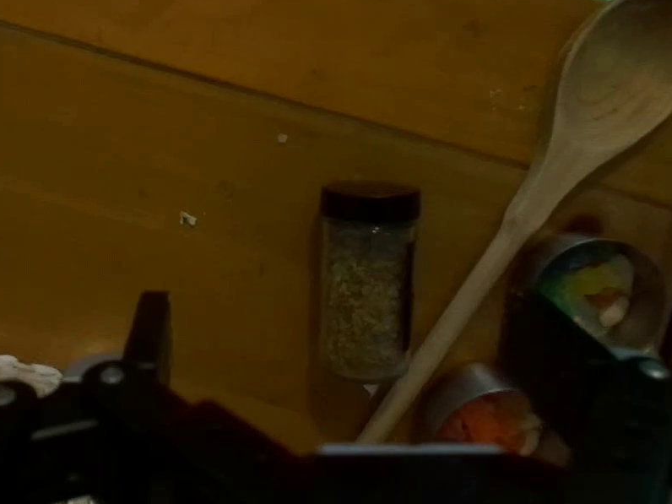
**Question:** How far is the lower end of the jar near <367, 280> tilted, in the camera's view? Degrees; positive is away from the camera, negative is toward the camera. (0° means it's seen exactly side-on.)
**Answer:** 20

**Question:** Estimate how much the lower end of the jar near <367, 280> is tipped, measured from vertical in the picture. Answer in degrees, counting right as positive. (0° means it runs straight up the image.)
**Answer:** -4

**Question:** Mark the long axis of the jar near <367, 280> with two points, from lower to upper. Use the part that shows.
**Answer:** <359, 381> and <374, 181>

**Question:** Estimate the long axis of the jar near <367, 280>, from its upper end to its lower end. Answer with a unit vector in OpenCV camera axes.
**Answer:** (-0.06, 0.96, 0.29)

